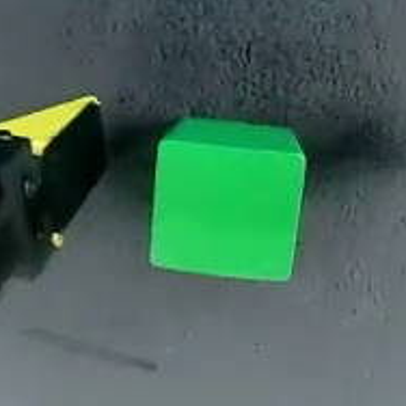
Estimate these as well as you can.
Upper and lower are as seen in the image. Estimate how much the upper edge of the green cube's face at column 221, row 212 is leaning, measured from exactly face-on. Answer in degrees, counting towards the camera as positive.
22
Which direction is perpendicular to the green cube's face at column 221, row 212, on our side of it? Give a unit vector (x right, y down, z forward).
x=-0.09, y=0.36, z=-0.93
